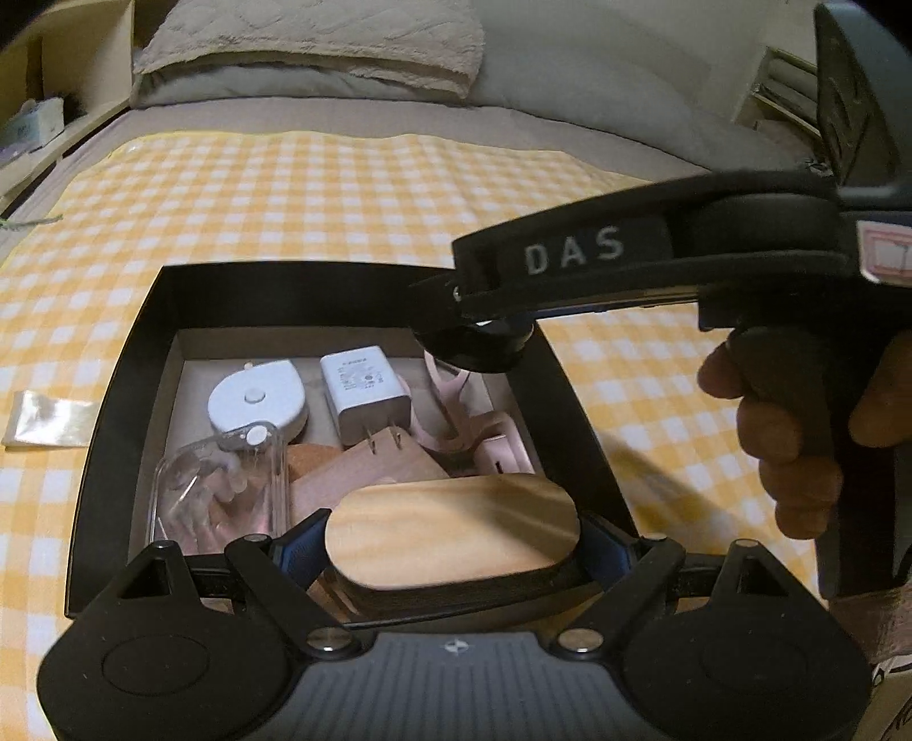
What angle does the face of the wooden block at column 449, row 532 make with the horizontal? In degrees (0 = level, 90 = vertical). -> 16 degrees
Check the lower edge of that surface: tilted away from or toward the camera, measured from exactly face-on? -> toward the camera
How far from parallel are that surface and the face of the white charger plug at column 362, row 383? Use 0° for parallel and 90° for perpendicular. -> 3 degrees
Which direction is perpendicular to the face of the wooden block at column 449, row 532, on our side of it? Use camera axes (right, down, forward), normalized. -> x=0.04, y=-0.82, z=-0.58
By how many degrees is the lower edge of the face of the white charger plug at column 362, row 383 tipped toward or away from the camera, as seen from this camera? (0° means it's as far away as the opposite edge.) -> 51 degrees toward the camera
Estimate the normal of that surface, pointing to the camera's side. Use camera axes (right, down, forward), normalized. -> x=0.09, y=-0.80, z=-0.60
